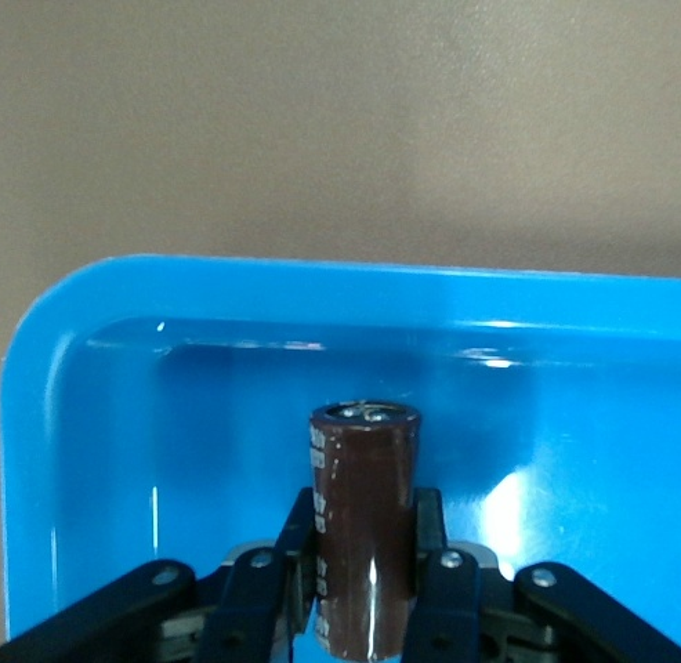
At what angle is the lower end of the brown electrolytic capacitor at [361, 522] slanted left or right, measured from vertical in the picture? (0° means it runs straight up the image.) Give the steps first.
Ends: lower [359, 660]; upper [363, 401]
Result: 1 deg left
